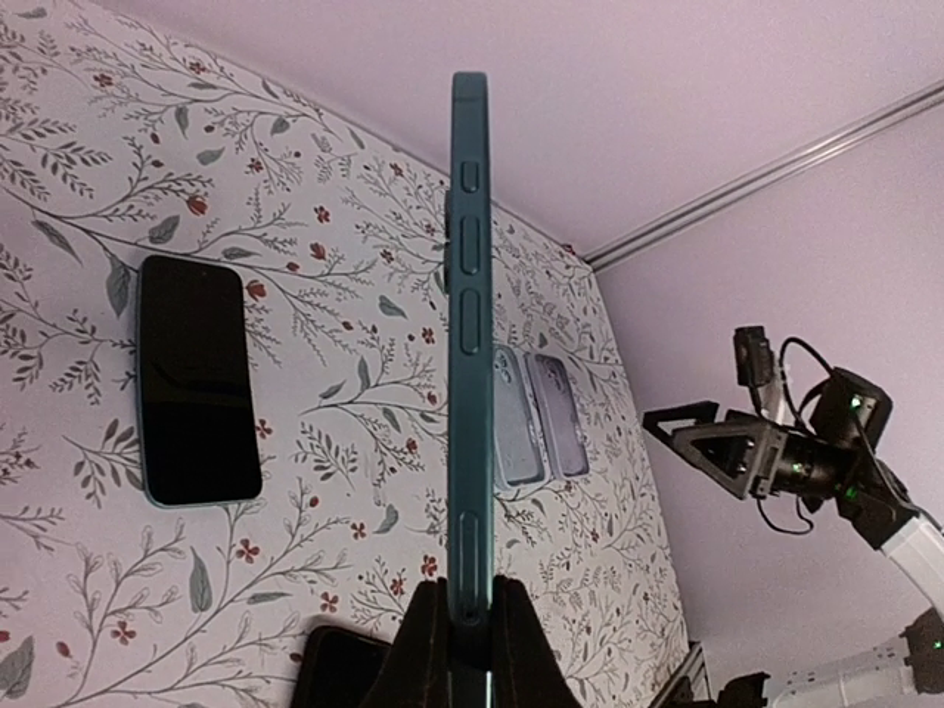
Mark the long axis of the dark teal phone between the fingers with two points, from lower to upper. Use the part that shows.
[470, 707] and [471, 72]
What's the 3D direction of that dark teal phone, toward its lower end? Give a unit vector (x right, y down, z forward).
[0.00, 0.98, -0.17]
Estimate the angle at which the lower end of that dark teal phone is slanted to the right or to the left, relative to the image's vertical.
0 deg
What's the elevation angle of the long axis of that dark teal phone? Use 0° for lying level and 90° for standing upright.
15 deg
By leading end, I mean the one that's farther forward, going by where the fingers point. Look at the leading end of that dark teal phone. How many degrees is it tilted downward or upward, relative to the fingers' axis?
54 deg upward
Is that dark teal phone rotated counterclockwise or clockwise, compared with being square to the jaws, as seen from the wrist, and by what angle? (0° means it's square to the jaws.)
0 deg
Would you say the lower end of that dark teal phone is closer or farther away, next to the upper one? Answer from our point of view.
closer
